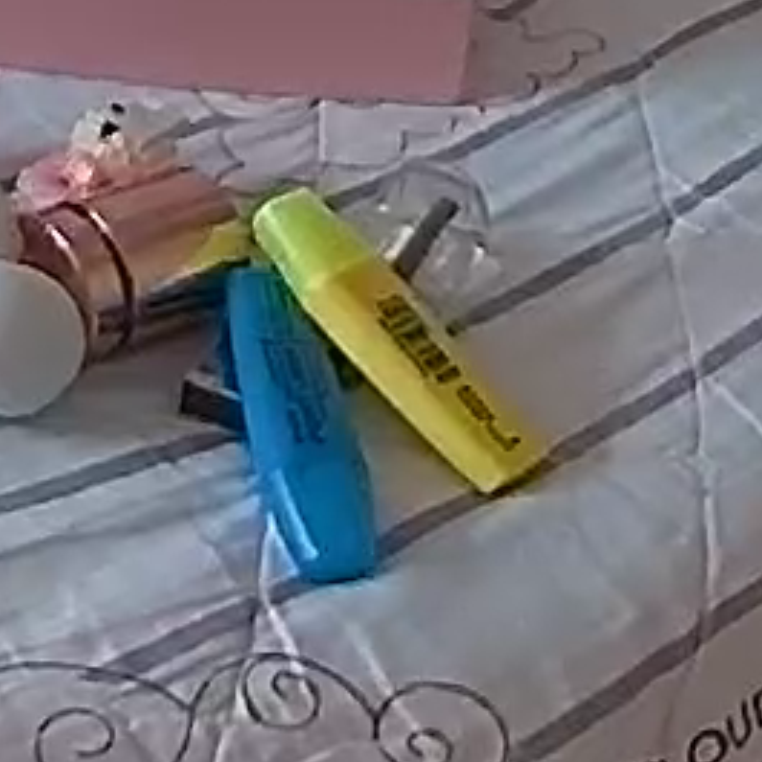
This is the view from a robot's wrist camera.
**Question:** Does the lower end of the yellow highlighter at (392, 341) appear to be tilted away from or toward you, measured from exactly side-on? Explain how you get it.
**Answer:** Ends: lower (518, 479); upper (269, 198)
Axis, upper to lower (right, down, forward): x=0.61, y=0.77, z=-0.21
Result: Toward

